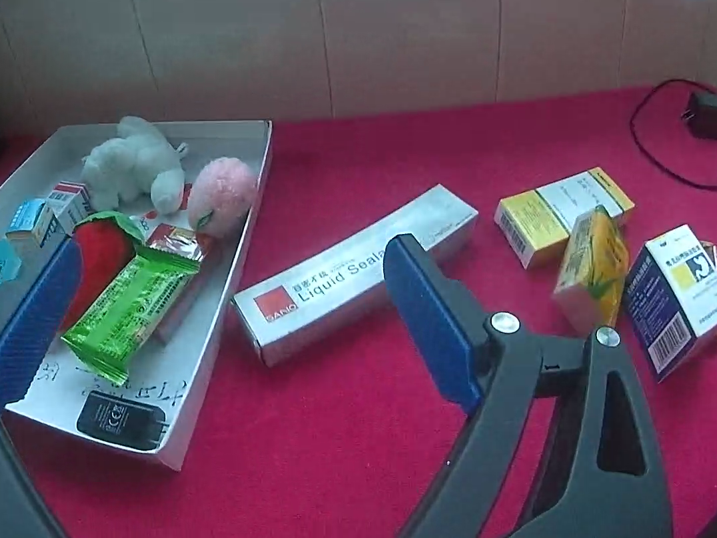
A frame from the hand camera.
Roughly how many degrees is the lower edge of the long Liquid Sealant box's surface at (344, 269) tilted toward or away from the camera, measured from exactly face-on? 38 degrees toward.
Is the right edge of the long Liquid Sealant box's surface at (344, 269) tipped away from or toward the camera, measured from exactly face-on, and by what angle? 1 degree toward.
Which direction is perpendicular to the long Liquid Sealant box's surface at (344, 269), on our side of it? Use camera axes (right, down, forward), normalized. [0.01, -0.62, -0.79]
